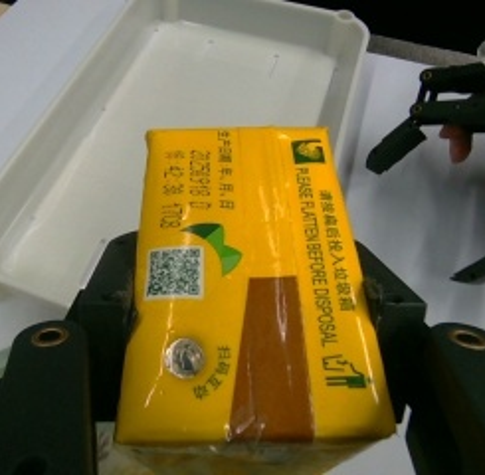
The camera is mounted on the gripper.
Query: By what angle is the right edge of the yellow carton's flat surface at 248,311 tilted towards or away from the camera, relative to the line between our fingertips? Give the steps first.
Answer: Normal (right, down, forward): (0.11, -0.52, -0.85)
Line between the fingertips: (0.99, 0.01, 0.11)
Result: 1 degree away
